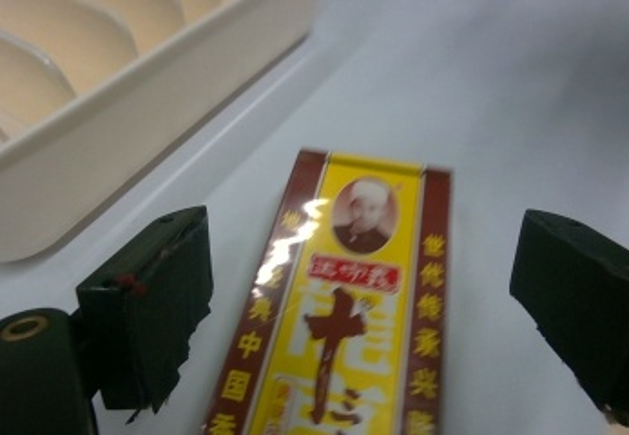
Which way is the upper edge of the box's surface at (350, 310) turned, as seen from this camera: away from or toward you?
away
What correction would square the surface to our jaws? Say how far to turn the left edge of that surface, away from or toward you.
0 deg
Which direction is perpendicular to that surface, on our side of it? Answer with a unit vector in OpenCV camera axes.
x=-0.02, y=-0.60, z=-0.80
